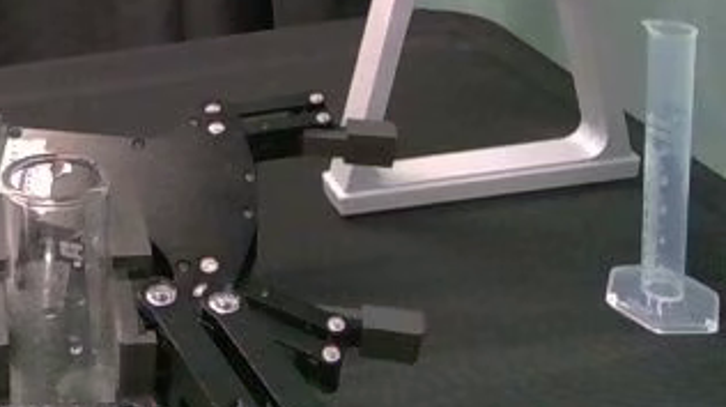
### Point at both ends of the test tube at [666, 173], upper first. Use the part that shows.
[674, 22] and [659, 333]

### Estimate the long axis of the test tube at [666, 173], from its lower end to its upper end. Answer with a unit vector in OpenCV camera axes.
x=0.01, y=-0.82, z=-0.57

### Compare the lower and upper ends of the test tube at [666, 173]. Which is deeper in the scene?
lower

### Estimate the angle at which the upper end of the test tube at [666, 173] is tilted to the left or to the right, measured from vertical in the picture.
3° right

